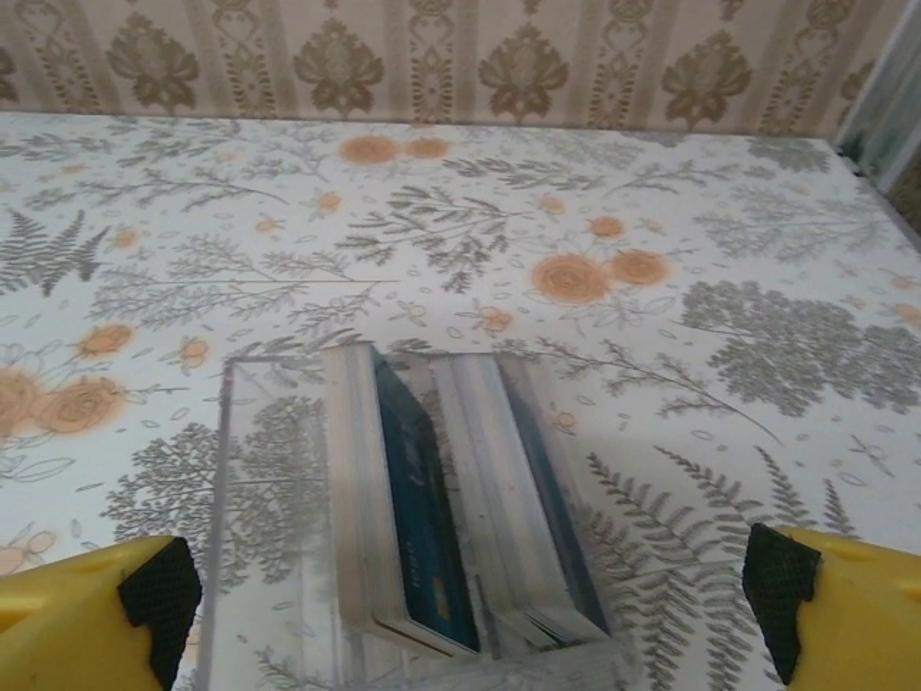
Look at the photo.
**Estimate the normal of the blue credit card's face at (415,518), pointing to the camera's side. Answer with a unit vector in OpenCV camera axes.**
(0.91, -0.39, -0.17)

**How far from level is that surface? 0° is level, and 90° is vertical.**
66 degrees.

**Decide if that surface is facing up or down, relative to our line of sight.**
Up.

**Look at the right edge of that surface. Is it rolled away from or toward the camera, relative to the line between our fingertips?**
Away from the camera.

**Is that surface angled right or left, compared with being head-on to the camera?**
Right.

